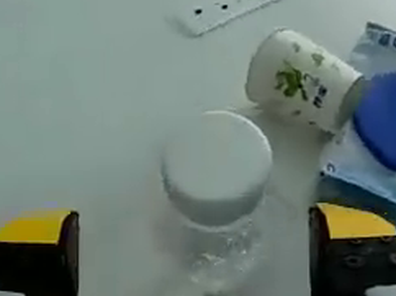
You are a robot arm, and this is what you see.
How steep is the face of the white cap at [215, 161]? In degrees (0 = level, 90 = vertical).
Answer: 5 deg
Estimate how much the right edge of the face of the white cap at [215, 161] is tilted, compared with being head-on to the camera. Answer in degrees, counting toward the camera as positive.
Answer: 1
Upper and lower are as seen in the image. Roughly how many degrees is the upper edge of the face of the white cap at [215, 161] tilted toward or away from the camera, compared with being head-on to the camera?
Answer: away by 23 deg
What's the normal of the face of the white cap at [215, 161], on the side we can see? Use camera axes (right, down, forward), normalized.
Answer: (-0.05, -0.43, -0.90)
